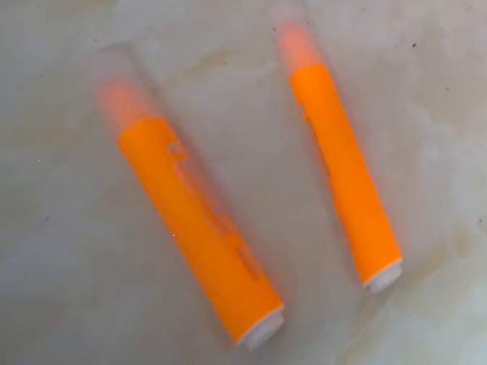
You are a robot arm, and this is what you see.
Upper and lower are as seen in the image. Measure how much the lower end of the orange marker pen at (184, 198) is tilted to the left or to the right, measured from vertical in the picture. Right by 31°.
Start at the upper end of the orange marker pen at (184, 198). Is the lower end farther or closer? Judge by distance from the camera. Closer.
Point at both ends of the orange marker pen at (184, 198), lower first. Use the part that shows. (267, 338) and (98, 53)
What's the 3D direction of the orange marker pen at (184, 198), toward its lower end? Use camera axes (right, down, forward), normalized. x=0.50, y=0.79, z=-0.35
